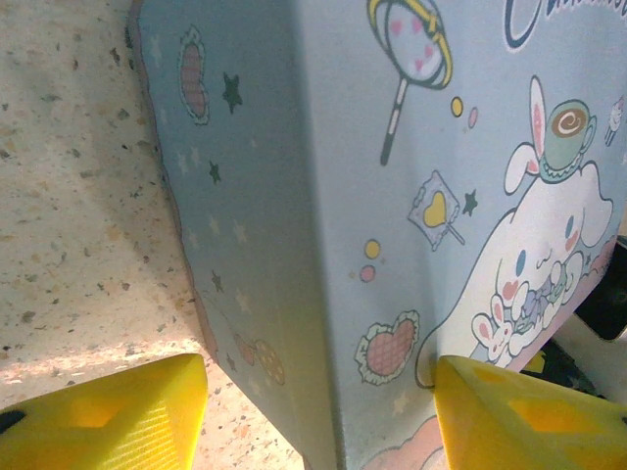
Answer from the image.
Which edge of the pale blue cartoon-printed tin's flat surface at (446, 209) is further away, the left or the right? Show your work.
Normal (right, down, forward): x=0.60, y=0.24, z=-0.76
Result: Right
